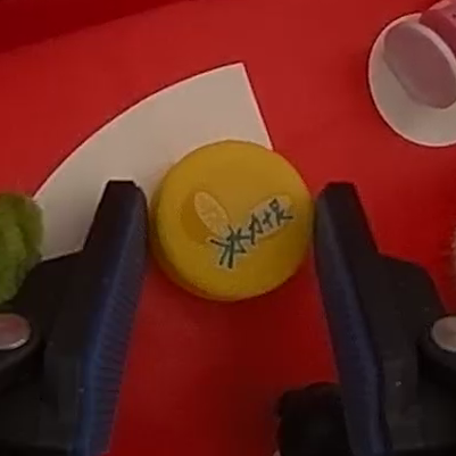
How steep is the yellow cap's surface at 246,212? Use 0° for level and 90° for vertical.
2°

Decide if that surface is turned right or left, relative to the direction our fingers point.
right

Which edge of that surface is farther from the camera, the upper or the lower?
the upper edge

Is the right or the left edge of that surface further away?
the right edge

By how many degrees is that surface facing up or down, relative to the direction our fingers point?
up by 40°

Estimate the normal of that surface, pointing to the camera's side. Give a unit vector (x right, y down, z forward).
[0.24, -0.14, -0.96]

